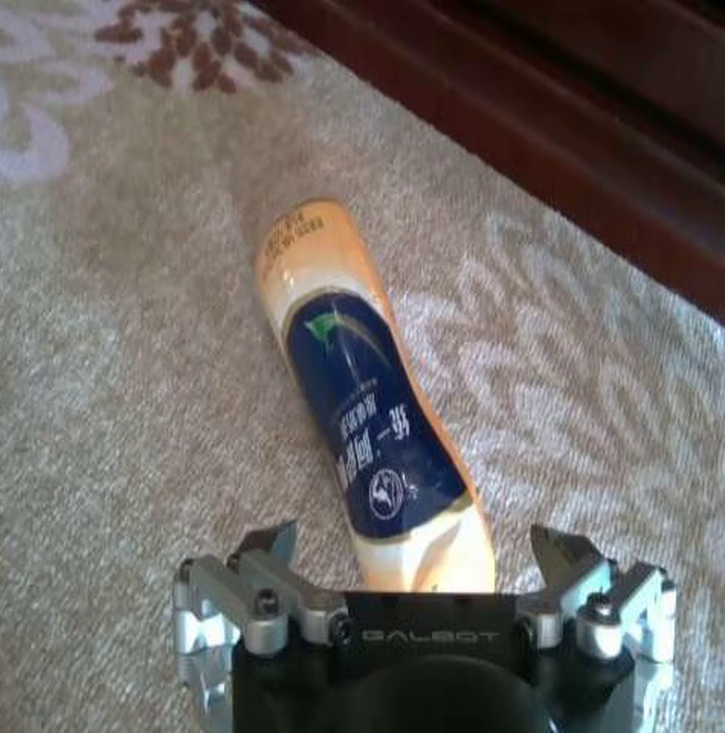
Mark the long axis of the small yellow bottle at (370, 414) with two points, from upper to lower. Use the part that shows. (286, 214) and (457, 619)
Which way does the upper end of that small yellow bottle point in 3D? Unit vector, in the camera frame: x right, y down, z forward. [-0.44, -0.77, 0.45]
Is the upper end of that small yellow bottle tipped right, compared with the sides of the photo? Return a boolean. false
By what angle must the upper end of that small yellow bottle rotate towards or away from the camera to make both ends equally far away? turn it towards the camera by 26°
